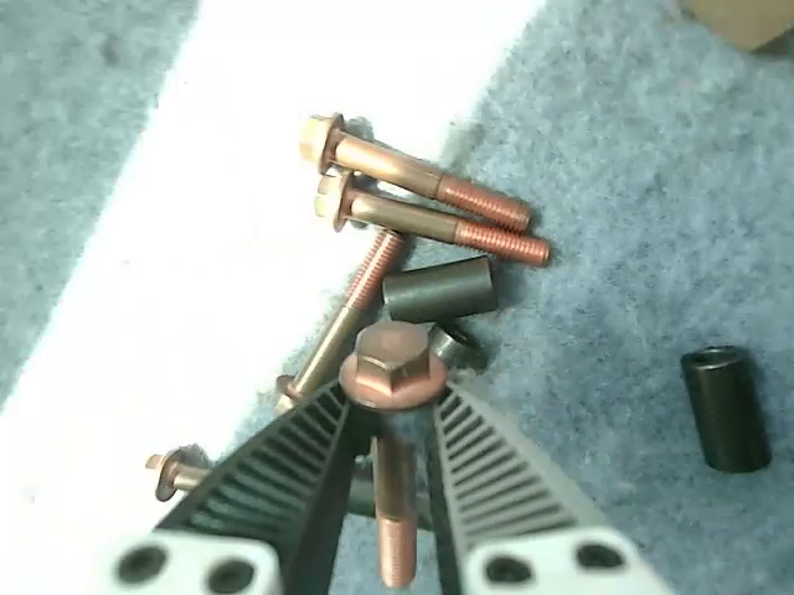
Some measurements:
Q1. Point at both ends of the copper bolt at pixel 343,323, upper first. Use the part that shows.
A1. 398,234 and 286,416

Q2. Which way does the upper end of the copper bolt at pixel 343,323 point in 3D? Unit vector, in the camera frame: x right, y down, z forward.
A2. (0.52, -0.83, -0.19)

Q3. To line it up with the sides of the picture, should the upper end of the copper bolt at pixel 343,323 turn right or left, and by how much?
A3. turn it left by 31 degrees

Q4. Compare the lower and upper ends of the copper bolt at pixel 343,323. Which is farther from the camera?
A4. the lower end

